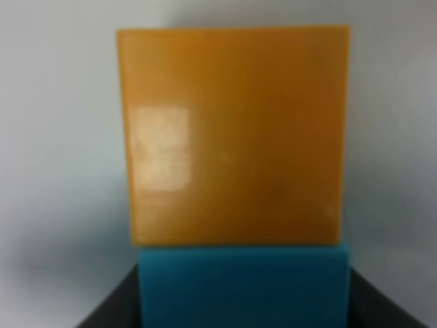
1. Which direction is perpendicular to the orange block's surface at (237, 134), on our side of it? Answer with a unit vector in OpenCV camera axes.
(-0.03, 0.21, -0.98)
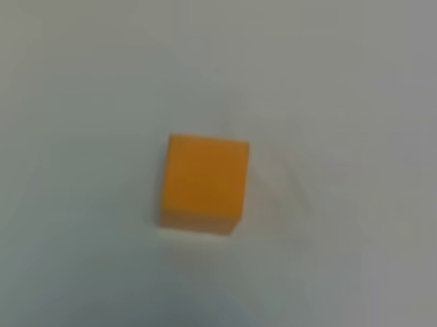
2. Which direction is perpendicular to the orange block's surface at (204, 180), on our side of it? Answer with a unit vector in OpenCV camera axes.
(0.03, -0.27, -0.96)
